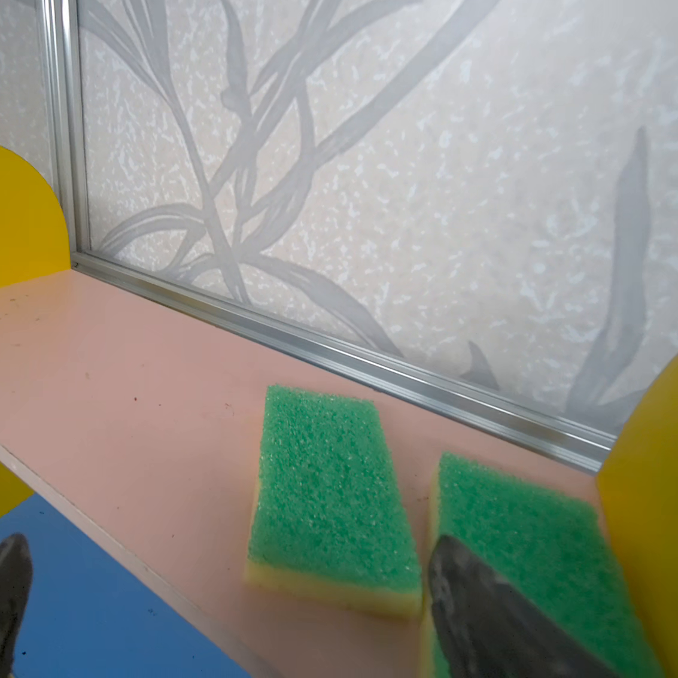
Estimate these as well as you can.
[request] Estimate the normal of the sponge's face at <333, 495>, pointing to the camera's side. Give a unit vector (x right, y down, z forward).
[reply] [0.18, -0.89, -0.42]
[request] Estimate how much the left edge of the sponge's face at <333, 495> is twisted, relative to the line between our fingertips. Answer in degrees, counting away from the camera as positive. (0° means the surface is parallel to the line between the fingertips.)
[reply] -4
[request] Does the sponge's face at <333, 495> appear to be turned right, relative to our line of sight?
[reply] yes
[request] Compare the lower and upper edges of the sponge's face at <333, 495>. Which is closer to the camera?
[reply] lower
